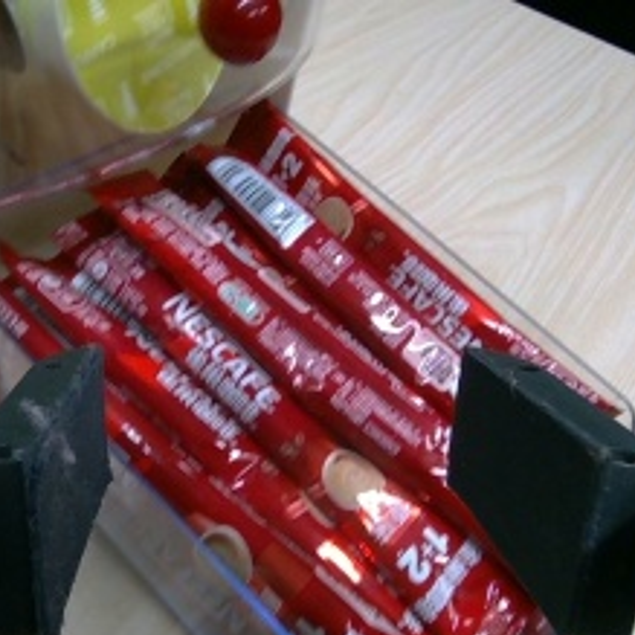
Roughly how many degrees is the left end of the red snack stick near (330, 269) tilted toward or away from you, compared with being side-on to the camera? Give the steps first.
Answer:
Ends: left (197, 140); right (465, 400)
Axis, right to left (right, down, forward): [-0.71, -0.70, 0.06]
Result: Away from me by 6°
